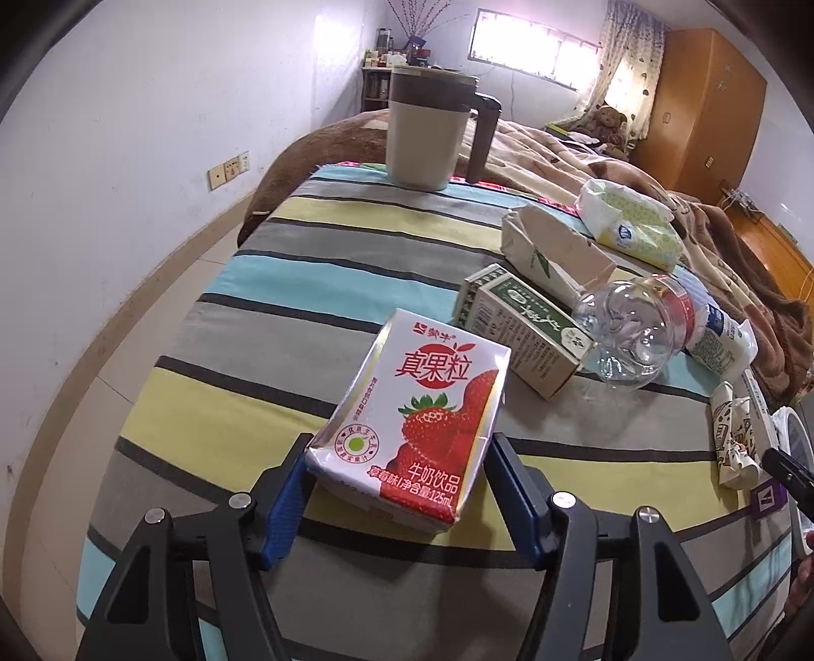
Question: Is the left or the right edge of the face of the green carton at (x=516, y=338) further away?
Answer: The left edge

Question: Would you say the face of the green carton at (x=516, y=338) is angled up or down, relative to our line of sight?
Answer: Down

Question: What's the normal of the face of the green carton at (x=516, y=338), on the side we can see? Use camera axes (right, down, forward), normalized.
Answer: (-0.74, 0.43, -0.52)

